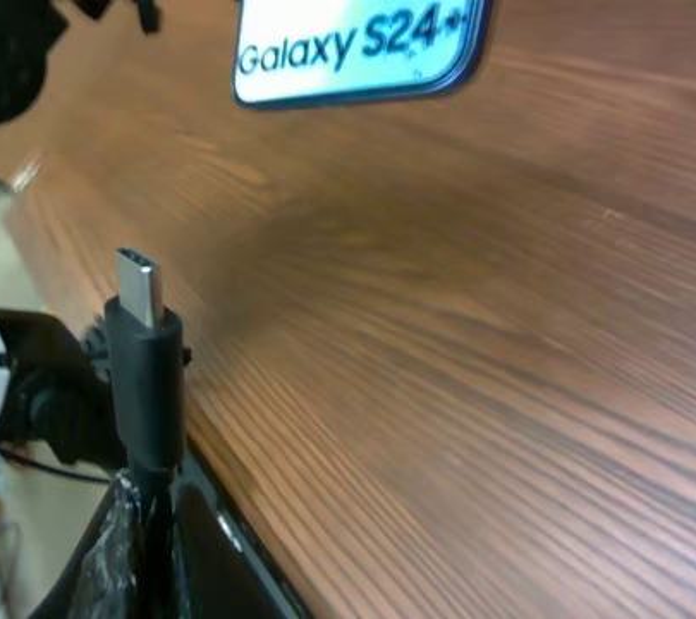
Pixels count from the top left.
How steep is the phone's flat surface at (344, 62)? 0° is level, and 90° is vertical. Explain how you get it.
Normal (right, down, forward): (-0.58, 0.03, -0.81)
Up: (-0.43, -0.39, -0.81)
Result: 26 degrees
